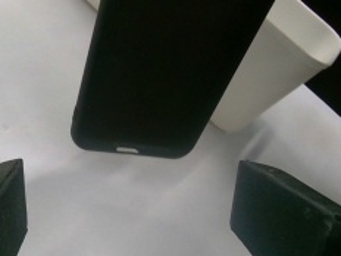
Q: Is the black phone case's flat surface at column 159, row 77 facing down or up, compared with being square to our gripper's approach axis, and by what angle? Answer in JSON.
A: {"direction": "down", "degrees": 24}
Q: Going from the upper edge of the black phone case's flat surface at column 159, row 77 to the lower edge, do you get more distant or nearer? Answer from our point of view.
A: more distant
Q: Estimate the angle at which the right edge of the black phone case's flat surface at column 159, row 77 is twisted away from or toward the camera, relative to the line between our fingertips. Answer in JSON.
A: {"direction": "away", "degrees": 7}
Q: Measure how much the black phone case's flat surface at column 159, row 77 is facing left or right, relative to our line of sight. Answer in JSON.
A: {"direction": "right", "degrees": 18}
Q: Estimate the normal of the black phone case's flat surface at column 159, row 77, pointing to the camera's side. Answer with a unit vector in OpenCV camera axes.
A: (0.29, 0.54, -0.79)
